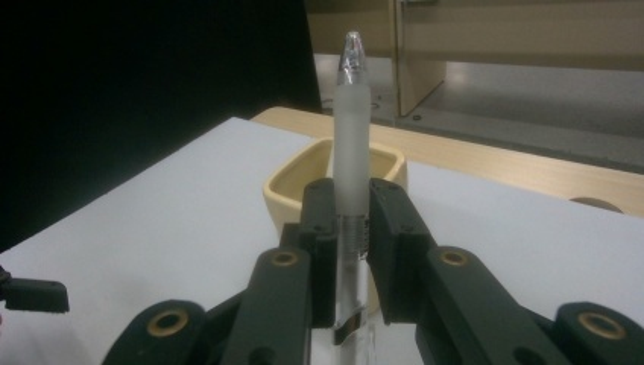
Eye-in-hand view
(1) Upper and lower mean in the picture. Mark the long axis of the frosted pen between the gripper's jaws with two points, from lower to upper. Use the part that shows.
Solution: (354, 364) and (352, 32)
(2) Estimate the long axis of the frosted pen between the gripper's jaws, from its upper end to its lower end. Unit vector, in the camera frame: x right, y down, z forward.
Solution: x=0.02, y=1.00, z=0.09
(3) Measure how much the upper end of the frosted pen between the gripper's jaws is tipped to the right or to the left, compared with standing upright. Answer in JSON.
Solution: {"direction": "right", "degrees": 10}
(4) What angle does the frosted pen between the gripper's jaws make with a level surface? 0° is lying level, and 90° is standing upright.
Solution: 57°
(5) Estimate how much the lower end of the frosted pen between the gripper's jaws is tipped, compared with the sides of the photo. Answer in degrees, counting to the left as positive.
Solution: 0
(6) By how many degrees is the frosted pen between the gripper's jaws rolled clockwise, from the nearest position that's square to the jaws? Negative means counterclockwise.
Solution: -1
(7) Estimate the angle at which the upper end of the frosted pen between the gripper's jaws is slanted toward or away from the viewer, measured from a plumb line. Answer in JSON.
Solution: {"direction": "away", "degrees": 32}
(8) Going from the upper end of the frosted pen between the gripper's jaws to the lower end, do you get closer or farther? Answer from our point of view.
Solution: farther
